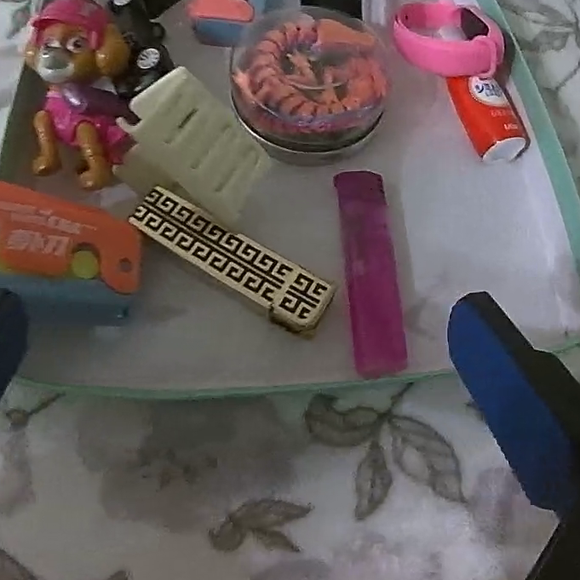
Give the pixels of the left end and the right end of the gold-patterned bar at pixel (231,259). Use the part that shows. (140,200) and (323,316)
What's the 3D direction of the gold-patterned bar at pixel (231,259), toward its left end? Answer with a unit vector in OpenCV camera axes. x=-0.85, y=-0.53, z=0.06
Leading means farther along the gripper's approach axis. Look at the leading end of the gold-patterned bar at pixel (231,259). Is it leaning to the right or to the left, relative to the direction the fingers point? left
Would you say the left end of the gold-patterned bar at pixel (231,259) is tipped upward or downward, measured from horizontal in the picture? up
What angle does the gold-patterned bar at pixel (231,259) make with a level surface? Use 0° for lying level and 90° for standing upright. 2 deg
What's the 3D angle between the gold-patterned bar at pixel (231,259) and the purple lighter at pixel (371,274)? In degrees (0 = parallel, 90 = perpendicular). 55 deg
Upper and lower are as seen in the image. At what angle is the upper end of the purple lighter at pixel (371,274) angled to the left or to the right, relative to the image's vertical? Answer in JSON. {"direction": "left", "degrees": 7}
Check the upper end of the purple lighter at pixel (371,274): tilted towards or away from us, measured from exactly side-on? away
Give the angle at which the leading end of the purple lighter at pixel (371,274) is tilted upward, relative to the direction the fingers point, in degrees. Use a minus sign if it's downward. 41
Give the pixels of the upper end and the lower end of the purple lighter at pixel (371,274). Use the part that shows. (357,170) and (381,377)
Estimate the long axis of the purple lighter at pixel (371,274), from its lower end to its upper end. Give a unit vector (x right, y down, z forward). x=-0.05, y=-0.95, z=0.30
